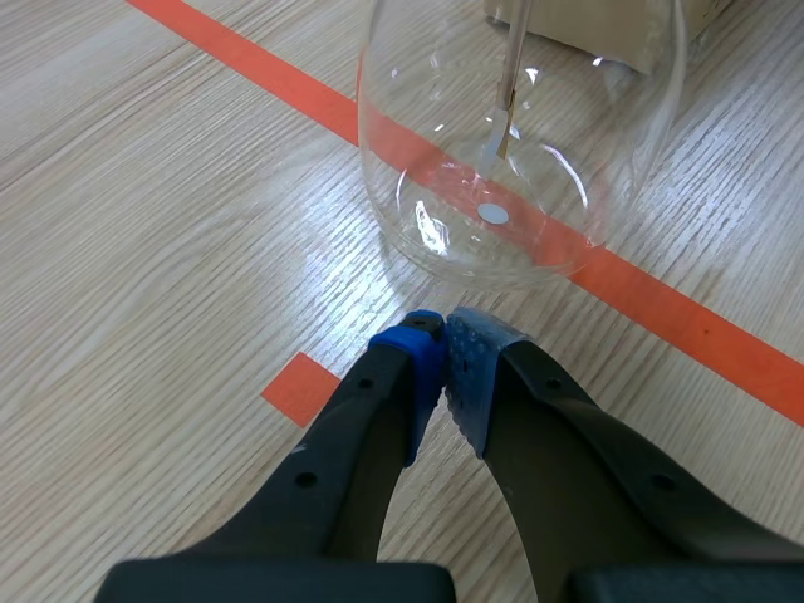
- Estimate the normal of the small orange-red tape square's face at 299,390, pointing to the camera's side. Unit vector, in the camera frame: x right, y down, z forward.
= x=-0.08, y=-0.47, z=-0.88
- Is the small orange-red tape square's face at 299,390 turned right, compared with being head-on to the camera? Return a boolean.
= false
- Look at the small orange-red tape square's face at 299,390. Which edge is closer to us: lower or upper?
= lower
